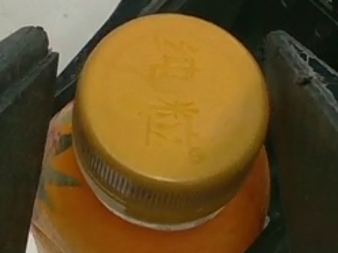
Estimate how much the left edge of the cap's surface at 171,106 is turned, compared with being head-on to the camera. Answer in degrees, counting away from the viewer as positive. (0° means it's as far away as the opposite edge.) -8
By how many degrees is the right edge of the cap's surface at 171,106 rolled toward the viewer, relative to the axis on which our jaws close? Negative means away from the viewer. -8
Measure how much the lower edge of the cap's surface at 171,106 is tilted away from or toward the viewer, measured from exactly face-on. 24 degrees toward
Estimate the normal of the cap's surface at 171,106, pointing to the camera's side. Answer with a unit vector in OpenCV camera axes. (0.12, -0.38, -0.92)
